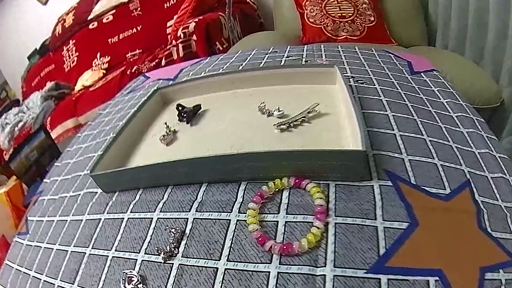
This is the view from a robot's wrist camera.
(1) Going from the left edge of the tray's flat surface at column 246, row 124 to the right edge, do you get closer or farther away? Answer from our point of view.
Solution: closer
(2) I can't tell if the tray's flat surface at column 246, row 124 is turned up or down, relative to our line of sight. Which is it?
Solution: up
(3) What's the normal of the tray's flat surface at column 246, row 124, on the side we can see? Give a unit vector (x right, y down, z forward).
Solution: (-0.17, -0.79, -0.59)
